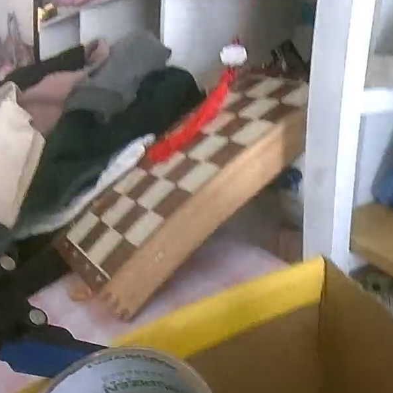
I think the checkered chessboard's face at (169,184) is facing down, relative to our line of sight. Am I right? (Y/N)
N

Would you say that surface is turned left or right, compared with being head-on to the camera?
left

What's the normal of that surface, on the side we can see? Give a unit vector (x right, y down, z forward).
x=-0.48, y=-0.70, z=-0.53

